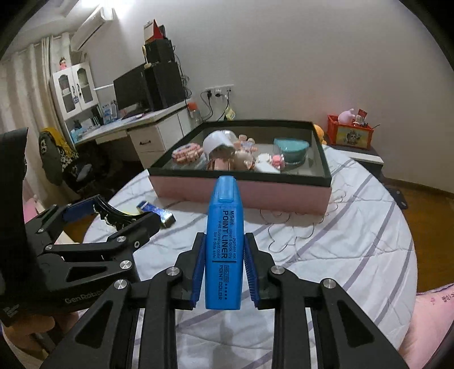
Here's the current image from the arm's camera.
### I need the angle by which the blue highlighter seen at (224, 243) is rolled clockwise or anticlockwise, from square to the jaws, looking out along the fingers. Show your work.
Ends: upper (224, 176); lower (224, 309)
Axis, lower to upper (right, down, forward): (0.00, -0.85, 0.52)
Fingers: (-0.02, -0.20, 0.98)
Result: 0 degrees

